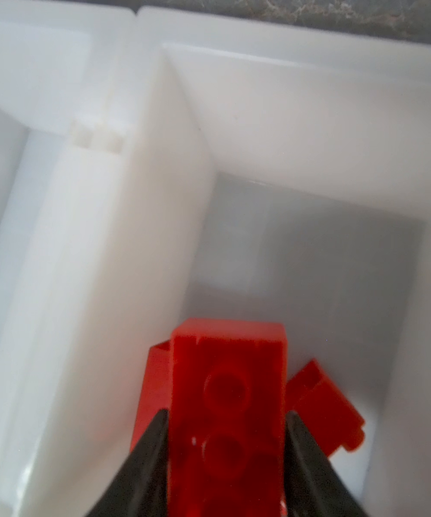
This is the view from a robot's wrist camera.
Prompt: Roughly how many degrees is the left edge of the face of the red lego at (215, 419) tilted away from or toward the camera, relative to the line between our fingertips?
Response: 5° away

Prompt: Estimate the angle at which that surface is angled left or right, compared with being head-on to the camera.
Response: 7° left

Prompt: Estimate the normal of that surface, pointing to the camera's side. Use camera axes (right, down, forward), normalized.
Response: [-0.12, -0.01, -0.99]

